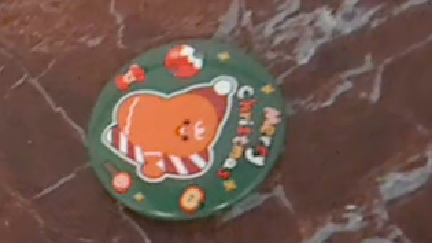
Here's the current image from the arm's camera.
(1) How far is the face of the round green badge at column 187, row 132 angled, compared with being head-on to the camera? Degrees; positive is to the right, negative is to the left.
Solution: -7
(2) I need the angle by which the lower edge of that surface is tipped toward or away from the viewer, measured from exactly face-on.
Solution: toward by 25°
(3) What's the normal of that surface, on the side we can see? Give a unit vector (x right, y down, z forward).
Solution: (-0.09, -0.42, -0.90)
